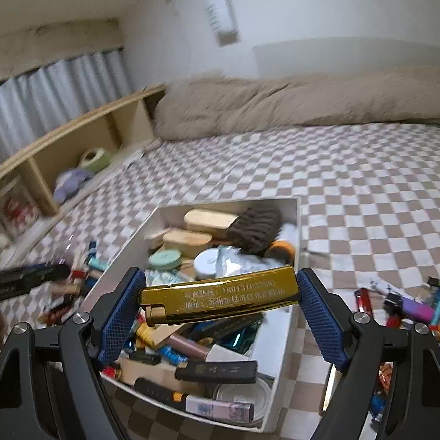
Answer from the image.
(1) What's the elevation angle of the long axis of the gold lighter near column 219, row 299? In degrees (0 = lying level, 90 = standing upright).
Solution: 12°
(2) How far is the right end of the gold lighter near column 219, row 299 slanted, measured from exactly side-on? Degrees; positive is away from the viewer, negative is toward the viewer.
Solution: 3
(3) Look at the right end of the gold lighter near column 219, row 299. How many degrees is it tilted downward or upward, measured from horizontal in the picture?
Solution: upward by 10°
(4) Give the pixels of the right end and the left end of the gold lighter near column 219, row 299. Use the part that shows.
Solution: column 297, row 282 and column 139, row 310
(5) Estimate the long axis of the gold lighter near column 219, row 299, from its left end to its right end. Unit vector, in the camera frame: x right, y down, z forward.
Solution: x=0.98, y=-0.15, z=0.11
